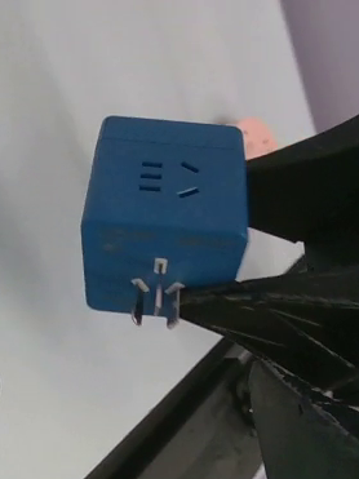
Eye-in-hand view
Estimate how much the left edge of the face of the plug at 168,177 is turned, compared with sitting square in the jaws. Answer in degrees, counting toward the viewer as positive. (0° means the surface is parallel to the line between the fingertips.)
2
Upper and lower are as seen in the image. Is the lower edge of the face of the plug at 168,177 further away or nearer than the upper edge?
Nearer.
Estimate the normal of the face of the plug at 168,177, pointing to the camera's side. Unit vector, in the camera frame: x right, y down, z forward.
[0.12, -0.66, -0.74]
